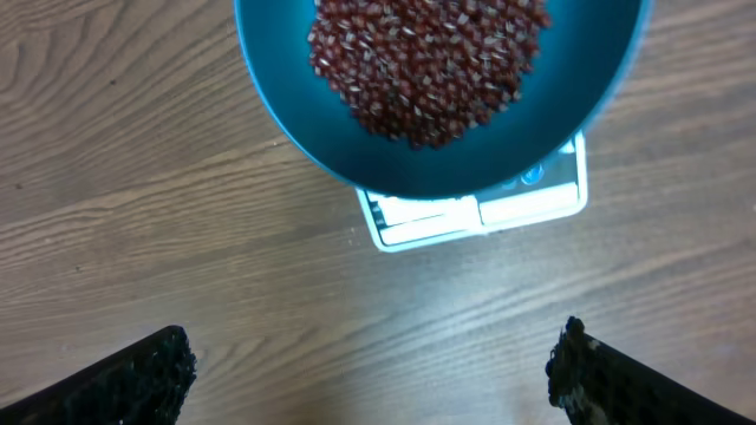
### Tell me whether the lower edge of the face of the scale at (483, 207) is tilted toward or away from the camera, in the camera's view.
Away.

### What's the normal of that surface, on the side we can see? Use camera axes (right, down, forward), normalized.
(-0.07, 0.42, -0.91)

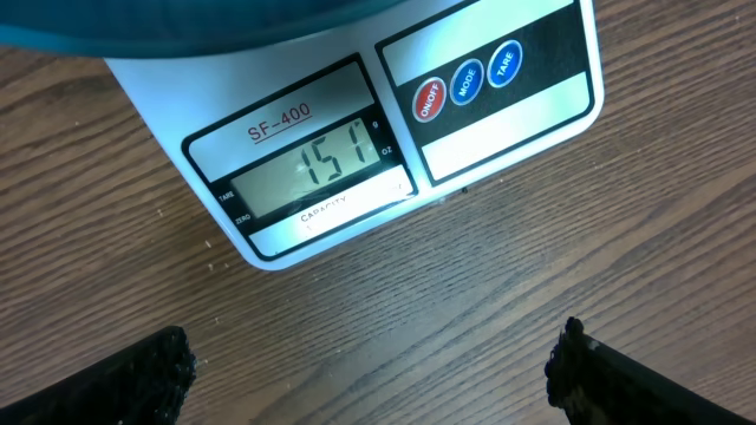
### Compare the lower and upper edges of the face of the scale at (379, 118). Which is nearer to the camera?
Upper.

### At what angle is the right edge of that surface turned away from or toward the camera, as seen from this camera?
9° away.

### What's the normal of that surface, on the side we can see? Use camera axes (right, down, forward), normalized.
(0.15, 0.44, -0.89)

